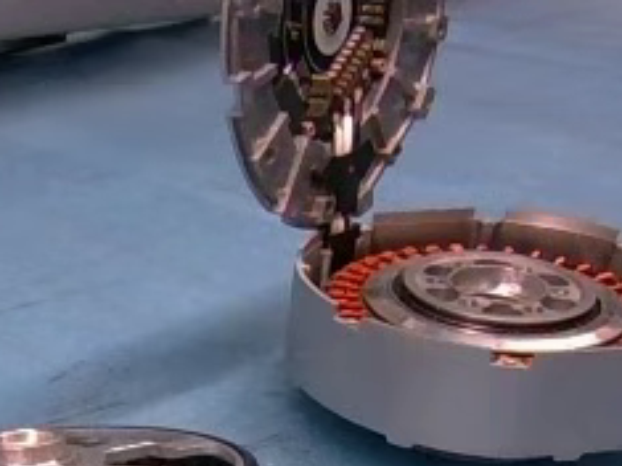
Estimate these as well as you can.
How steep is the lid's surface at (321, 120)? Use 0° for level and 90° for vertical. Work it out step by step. Normal (right, down, forward): (0.42, 0.21, -0.88)
Up: (0.08, -0.94, -0.32)
Result: 83°
